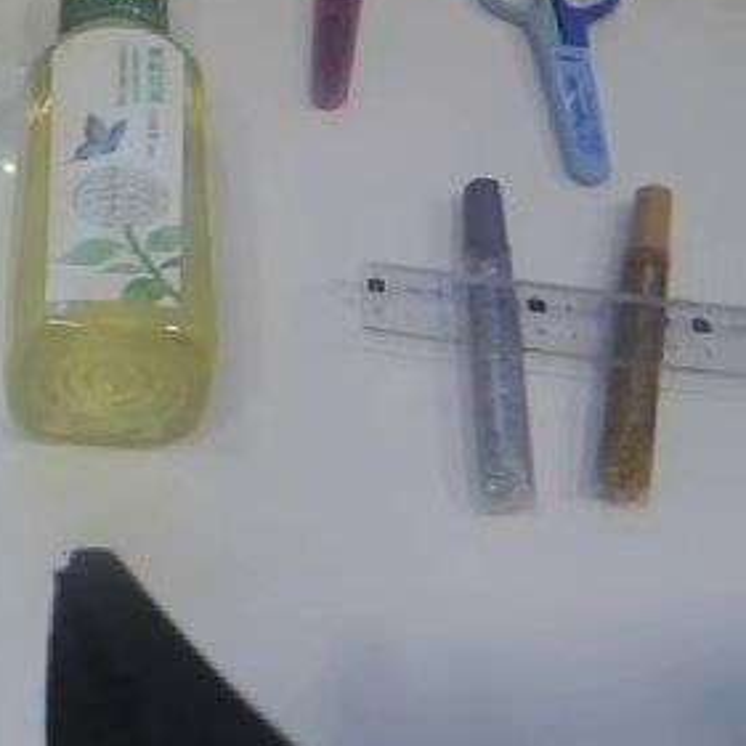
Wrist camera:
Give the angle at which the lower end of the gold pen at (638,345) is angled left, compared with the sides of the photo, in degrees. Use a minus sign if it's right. 6
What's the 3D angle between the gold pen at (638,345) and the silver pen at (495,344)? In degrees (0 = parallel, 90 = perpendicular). 12 degrees
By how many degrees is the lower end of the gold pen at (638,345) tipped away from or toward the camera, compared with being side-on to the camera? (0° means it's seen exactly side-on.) toward by 42 degrees
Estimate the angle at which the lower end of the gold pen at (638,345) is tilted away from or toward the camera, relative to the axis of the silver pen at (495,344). toward by 4 degrees
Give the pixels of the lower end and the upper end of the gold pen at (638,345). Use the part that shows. (621,503) and (655,186)
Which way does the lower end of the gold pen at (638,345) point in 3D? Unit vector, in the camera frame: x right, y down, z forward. x=-0.19, y=0.76, z=-0.62
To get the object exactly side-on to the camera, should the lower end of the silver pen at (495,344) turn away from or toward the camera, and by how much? turn it away from the camera by 38 degrees
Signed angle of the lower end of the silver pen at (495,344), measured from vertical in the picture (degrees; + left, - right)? -5
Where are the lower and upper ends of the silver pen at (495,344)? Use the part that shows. (510,513) and (480,178)
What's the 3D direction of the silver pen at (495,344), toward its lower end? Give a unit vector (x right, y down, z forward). x=0.01, y=0.80, z=-0.60
